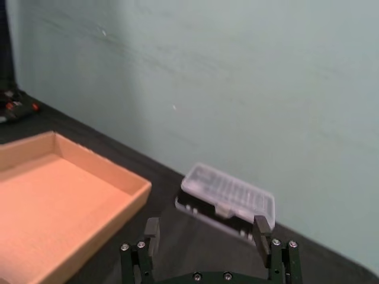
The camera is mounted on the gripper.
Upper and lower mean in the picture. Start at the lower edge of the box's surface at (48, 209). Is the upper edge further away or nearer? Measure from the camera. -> Further away
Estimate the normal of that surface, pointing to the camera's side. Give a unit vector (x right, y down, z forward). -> (0.32, -0.86, -0.39)
